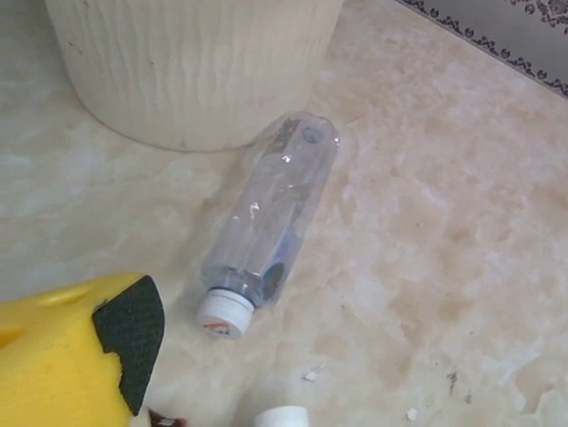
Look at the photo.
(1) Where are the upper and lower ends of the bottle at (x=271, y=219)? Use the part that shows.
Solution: (x=322, y=117) and (x=213, y=333)
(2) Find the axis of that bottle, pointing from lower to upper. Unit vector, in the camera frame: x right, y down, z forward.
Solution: [0.36, -0.78, 0.51]
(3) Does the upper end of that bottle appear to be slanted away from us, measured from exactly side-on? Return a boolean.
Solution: True
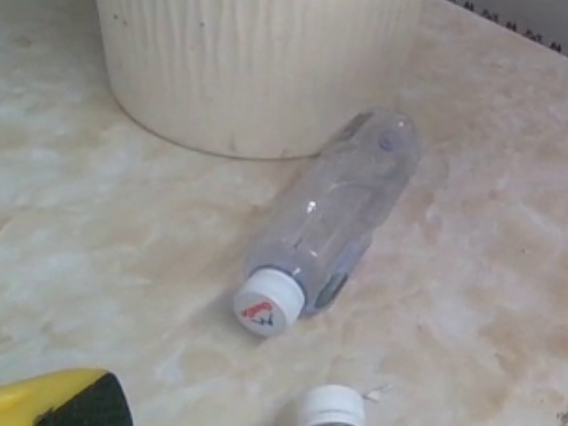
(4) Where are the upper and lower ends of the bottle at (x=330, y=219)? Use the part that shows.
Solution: (x=397, y=111) and (x=258, y=334)
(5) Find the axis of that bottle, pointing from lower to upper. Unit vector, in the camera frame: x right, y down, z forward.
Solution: [0.41, -0.60, 0.69]
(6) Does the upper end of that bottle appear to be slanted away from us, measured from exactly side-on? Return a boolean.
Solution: True
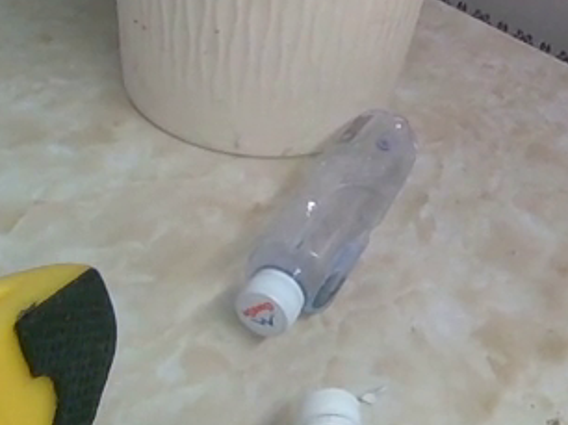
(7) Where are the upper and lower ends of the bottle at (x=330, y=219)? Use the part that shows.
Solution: (x=400, y=116) and (x=253, y=332)
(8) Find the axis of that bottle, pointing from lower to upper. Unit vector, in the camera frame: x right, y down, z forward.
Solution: [0.46, -0.61, 0.64]
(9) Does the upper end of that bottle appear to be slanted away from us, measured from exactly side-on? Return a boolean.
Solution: True
